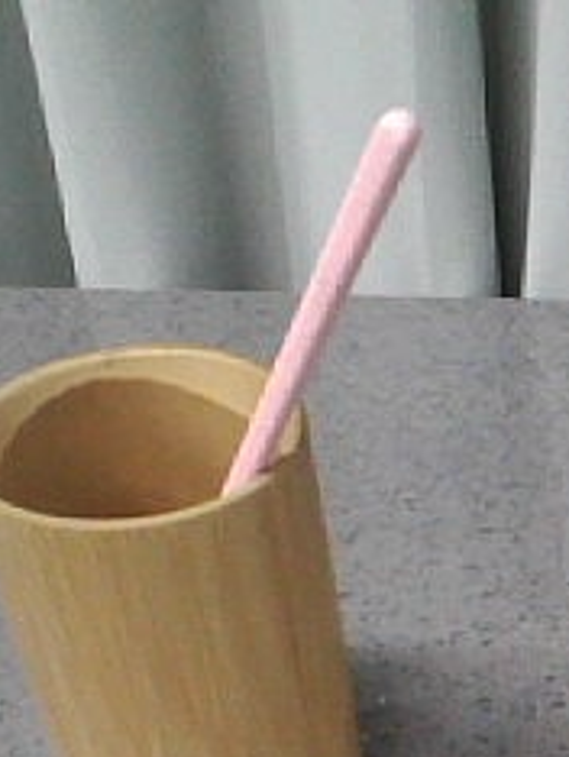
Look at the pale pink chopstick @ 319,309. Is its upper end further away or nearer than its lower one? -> Nearer
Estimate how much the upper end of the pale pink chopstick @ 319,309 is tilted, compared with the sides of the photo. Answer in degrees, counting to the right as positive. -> 24
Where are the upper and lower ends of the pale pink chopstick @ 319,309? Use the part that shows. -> 407,110 and 234,498
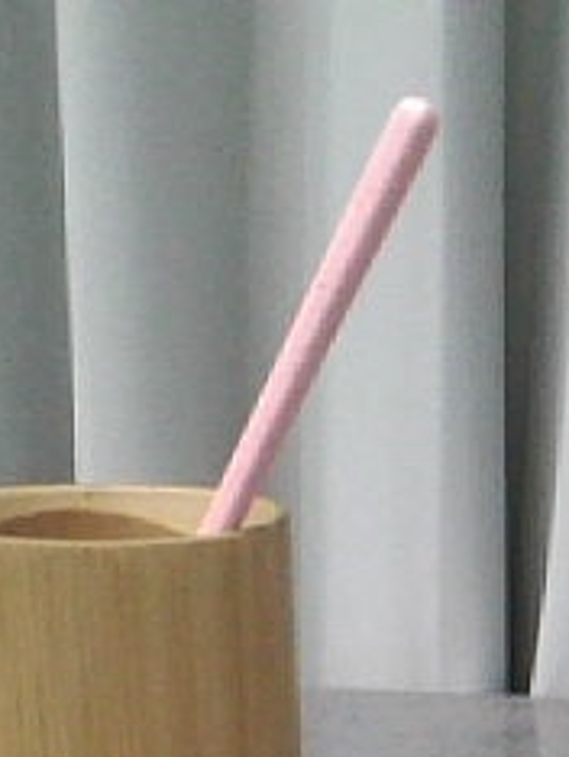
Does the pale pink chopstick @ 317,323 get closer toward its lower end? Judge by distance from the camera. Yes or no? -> No
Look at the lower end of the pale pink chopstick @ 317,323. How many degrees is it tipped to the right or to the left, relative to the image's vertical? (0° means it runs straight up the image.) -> 26 deg left
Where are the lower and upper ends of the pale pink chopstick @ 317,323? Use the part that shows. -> 212,537 and 425,101
